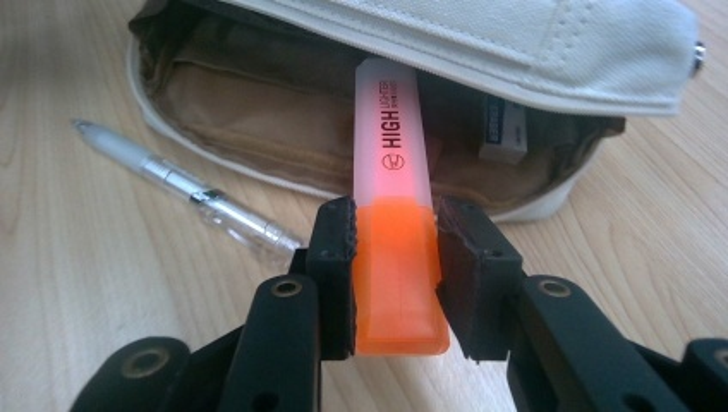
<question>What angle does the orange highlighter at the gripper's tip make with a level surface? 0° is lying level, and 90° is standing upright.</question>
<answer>6 deg</answer>
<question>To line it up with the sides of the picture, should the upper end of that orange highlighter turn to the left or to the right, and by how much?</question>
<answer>turn it 3 deg to the right</answer>
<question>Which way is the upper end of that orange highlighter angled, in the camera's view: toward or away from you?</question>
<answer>away from me</answer>
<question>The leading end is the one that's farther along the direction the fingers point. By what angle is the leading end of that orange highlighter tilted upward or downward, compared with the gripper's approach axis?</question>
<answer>40 deg upward</answer>
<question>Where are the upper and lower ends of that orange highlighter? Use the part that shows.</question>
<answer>(383, 57) and (400, 355)</answer>
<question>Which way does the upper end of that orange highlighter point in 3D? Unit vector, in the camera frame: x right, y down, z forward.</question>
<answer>[-0.01, -0.85, 0.53]</answer>
